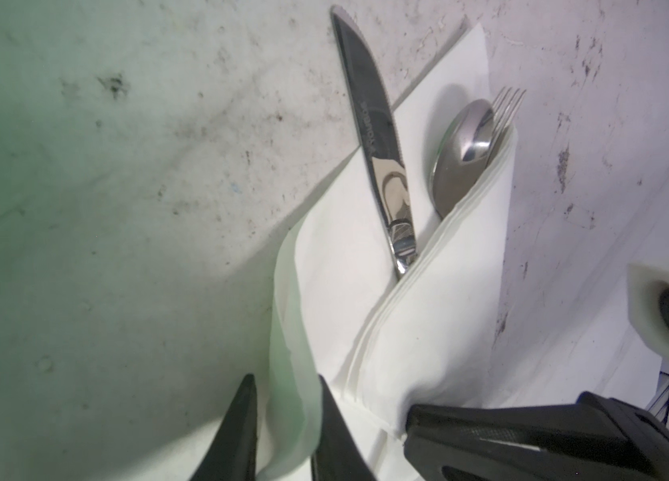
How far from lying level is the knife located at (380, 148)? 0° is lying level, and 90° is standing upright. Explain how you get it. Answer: Ends: upper (342, 1); lower (412, 274)
Axis, lower to upper (right, down, forward): x=-0.31, y=-0.89, z=-0.35
Up: x=0.58, y=0.15, z=-0.80
Result: 1 deg
